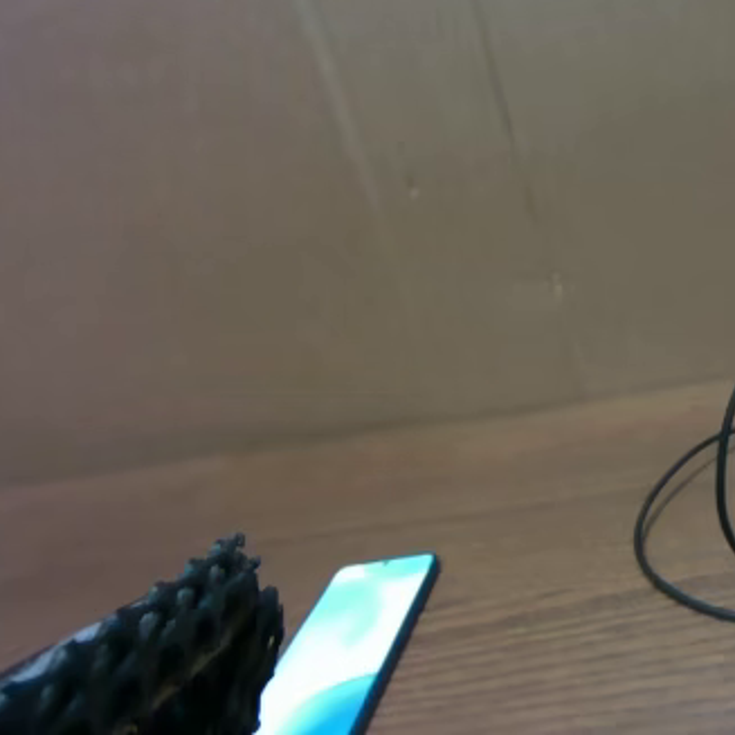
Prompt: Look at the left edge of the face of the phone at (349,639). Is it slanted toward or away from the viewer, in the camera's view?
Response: Away from the viewer.

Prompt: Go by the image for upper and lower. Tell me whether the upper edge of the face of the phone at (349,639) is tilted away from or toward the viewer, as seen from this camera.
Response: Away from the viewer.

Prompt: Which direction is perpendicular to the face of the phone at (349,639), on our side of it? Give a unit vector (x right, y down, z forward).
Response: [-0.36, -0.89, -0.29]

